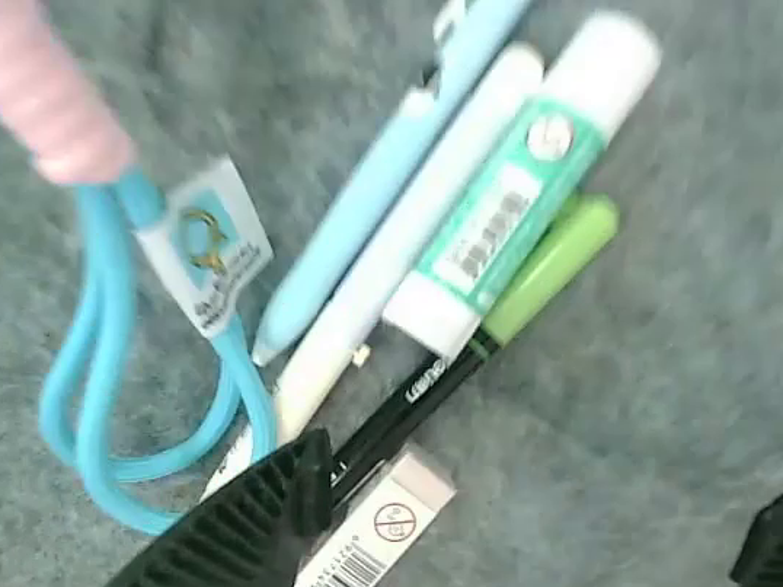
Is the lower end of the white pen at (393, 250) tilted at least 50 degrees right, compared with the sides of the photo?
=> nope
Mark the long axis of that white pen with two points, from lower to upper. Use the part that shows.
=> (268, 436) and (530, 46)
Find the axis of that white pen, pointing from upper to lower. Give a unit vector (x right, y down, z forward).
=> x=-0.56, y=0.83, z=0.03
